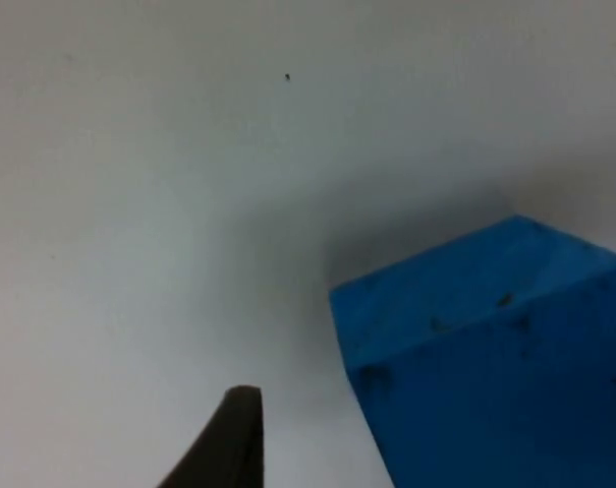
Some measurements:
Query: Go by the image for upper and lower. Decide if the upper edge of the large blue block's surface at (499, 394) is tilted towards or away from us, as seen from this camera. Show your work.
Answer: Normal (right, down, forward): [0.02, 0.18, -0.98]
Result: Towards us.
